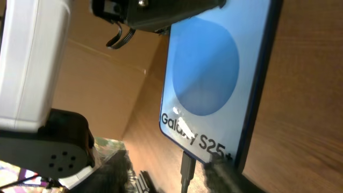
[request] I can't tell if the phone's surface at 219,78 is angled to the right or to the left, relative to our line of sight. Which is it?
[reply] left
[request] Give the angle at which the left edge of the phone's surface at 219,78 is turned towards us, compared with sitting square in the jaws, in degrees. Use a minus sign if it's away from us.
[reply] -54
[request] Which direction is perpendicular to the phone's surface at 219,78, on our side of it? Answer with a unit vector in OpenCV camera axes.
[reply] (-0.80, -0.01, -0.60)
